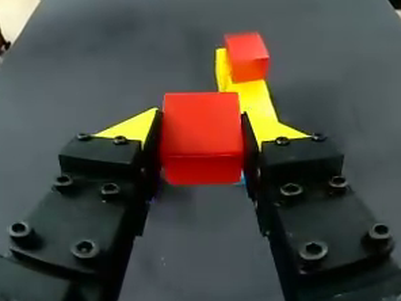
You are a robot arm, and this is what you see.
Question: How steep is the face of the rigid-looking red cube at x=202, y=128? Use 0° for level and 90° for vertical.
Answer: 3°.

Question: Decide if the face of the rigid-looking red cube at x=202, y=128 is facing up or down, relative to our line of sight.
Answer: Up.

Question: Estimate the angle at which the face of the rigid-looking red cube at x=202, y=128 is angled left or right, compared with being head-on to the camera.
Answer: Right by 1°.

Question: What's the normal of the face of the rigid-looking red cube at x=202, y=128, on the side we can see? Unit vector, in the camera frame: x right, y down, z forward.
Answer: (0.01, -0.47, -0.89)

